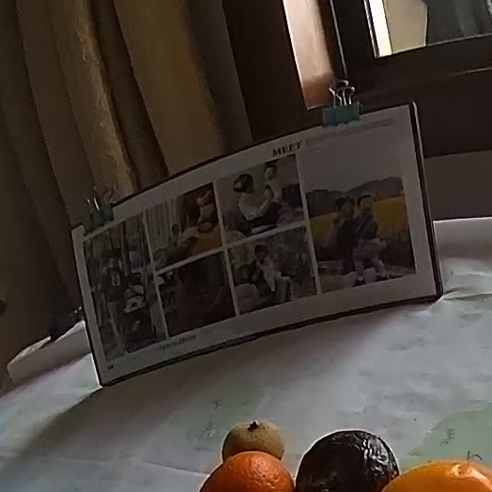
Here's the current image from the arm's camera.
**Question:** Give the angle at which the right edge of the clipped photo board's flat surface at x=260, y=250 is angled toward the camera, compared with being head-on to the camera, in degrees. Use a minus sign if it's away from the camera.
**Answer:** 25

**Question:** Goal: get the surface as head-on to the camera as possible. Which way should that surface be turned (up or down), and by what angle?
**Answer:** Turn it 1 degree down

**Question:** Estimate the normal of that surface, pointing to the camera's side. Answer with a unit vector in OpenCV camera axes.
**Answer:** x=-0.44, y=-0.02, z=-0.90

